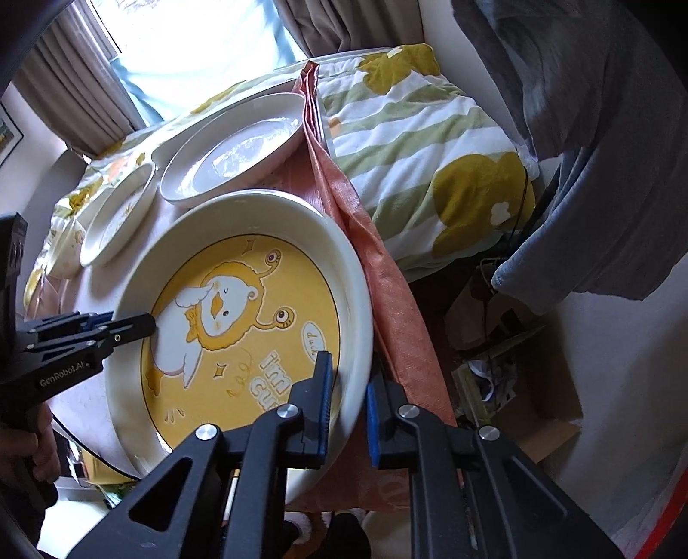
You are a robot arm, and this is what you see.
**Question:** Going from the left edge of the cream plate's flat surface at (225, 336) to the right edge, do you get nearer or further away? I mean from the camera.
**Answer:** Nearer.

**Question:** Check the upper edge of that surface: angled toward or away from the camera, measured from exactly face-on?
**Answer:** Away.

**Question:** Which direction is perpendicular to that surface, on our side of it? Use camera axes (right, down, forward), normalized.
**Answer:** x=-0.18, y=-0.42, z=-0.89

